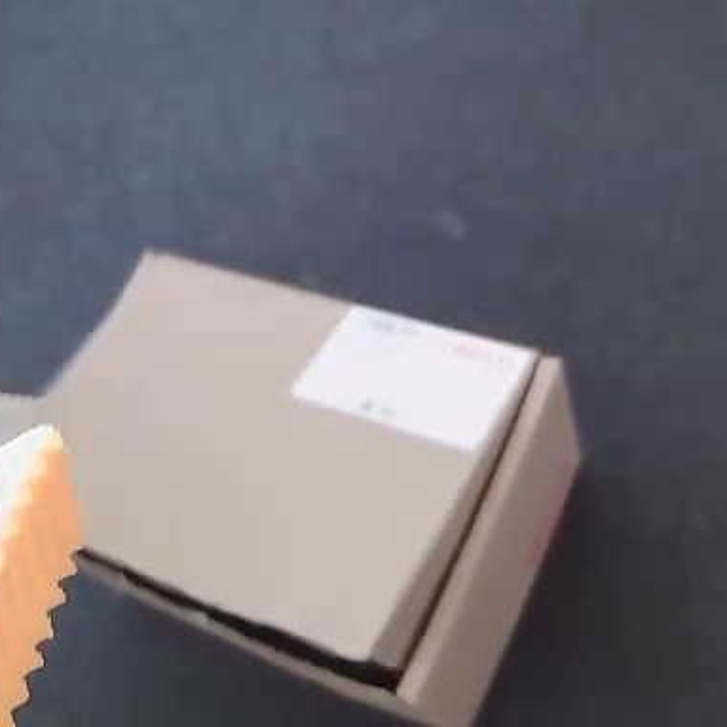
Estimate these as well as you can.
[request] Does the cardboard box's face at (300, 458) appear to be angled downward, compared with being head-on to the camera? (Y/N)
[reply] N
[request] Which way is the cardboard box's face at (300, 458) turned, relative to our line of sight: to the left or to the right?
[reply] to the left
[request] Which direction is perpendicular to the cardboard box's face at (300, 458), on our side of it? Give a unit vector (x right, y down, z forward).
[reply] x=-0.27, y=-0.52, z=-0.81
